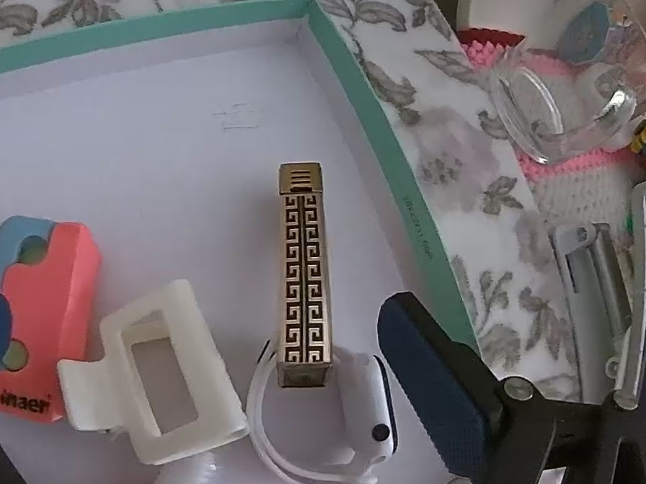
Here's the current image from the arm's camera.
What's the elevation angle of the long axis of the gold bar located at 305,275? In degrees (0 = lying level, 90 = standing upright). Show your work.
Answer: Ends: upper 302,162; lower 303,387
Axis, lower to upper (right, down, forward): x=-0.05, y=-0.82, z=0.57
Up: x=0.33, y=-0.27, z=-0.90
Result: 18°.
